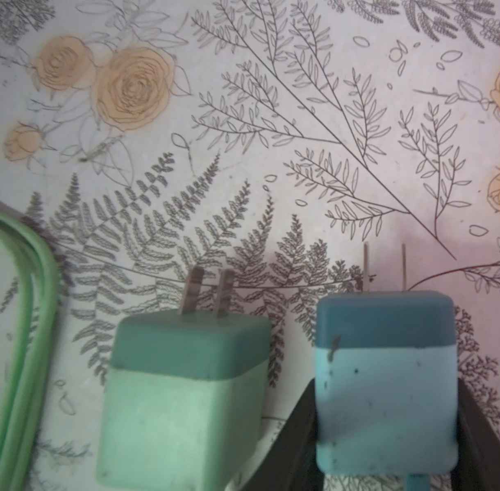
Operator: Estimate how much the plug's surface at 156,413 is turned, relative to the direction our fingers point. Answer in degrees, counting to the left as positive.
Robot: 10
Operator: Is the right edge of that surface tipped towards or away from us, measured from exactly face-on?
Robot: towards us
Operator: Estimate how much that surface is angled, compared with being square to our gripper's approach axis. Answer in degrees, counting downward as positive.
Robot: -32
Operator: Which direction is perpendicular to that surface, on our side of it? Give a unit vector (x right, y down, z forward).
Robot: [-0.57, -0.07, -0.82]
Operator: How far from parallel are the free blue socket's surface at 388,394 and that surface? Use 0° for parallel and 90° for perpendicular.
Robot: 8°
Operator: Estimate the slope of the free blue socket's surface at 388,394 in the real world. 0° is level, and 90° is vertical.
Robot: 5°
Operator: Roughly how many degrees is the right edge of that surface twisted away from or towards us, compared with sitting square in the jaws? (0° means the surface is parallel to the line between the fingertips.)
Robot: towards us by 1°
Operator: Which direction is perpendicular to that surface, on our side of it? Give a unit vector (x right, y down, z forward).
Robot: [-0.45, -0.08, -0.89]
